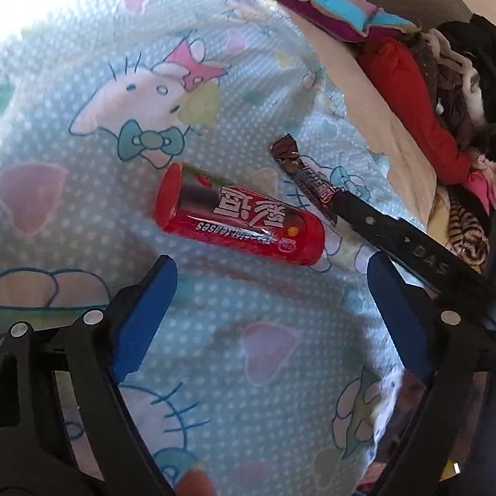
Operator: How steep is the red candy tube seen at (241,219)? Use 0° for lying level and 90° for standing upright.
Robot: 0°
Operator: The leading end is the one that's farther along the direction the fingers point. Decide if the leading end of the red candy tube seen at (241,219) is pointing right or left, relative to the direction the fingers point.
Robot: right
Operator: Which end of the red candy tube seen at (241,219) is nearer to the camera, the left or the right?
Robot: the left end
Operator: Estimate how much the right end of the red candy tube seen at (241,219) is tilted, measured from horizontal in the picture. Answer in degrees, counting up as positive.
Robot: -19
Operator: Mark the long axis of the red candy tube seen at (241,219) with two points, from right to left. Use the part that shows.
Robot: (324,246) and (158,190)
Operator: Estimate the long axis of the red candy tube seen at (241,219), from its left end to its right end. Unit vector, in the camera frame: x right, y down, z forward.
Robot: [0.81, 0.22, 0.54]
